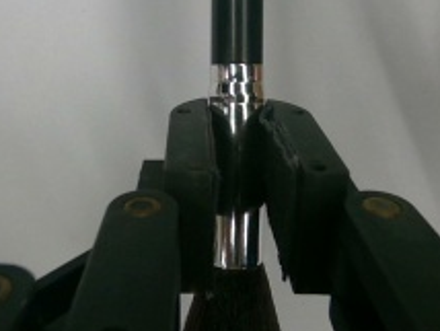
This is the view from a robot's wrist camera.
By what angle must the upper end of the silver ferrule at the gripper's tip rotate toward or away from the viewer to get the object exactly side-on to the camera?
turn it away from the viewer by 12°
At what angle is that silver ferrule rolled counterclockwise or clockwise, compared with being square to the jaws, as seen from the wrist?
counterclockwise by 3°
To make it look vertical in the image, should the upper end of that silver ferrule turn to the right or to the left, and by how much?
turn it to the right by 2°
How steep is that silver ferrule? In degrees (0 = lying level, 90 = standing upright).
0°
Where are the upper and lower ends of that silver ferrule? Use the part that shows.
(x=231, y=65) and (x=240, y=268)
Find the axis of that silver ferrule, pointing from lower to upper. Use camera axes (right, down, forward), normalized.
(-0.04, -0.98, -0.20)
